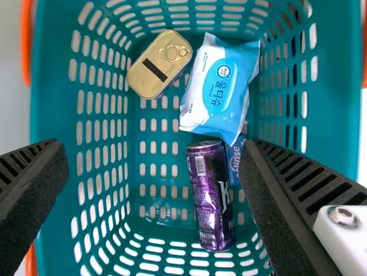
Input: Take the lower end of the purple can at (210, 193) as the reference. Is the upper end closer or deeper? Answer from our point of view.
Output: closer
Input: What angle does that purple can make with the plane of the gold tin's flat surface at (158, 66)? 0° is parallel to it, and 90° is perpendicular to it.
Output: 1°
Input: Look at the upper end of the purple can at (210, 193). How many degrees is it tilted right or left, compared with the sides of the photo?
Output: left by 7°
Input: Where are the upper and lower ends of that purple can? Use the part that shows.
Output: (203, 141) and (217, 251)
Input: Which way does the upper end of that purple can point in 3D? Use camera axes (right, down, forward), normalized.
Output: (-0.13, -0.99, -0.10)
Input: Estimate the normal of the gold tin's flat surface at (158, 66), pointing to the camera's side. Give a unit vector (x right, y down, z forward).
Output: (-0.06, 0.08, -0.99)
